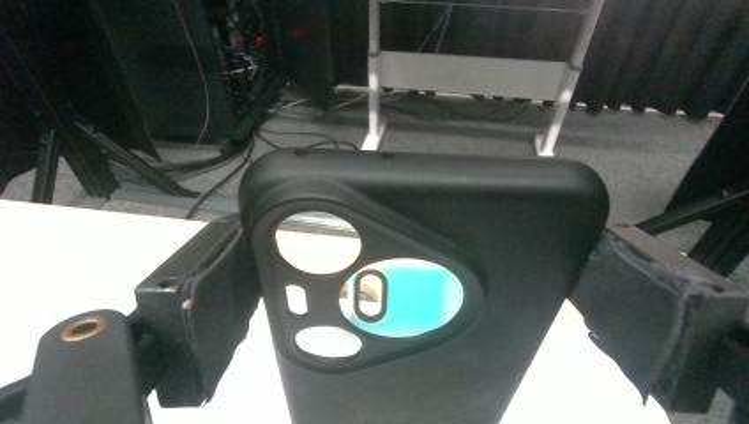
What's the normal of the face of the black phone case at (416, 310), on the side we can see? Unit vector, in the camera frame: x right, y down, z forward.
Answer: x=0.01, y=0.47, z=-0.88
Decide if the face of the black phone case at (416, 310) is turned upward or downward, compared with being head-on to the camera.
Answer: Down.
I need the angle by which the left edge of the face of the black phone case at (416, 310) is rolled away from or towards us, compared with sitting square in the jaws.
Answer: 0 degrees.
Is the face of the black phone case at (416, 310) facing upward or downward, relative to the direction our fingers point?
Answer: Down.
